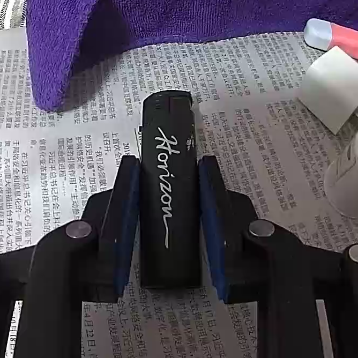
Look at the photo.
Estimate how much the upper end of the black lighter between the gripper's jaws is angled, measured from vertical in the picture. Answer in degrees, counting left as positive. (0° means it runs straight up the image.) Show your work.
Ends: upper (166,90); lower (169,288)
Result: 1

